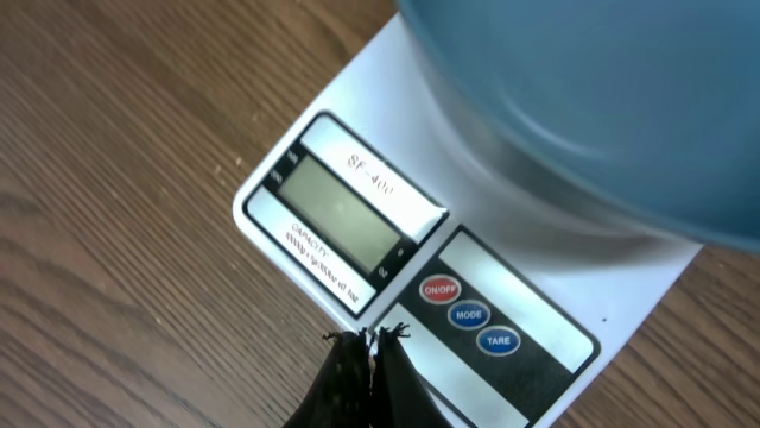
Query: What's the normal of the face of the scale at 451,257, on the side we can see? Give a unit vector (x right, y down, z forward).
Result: (-0.12, -0.07, -0.99)
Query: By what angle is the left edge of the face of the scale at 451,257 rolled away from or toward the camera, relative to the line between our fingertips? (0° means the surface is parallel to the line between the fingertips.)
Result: 7 degrees away from the camera
